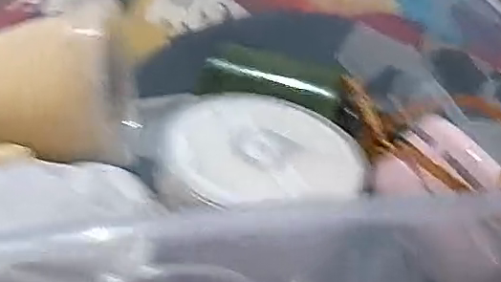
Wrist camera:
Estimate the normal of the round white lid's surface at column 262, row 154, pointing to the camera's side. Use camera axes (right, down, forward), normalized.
x=0.19, y=-0.79, z=-0.59
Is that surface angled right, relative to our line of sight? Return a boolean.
True
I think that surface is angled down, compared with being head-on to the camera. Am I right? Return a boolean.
False
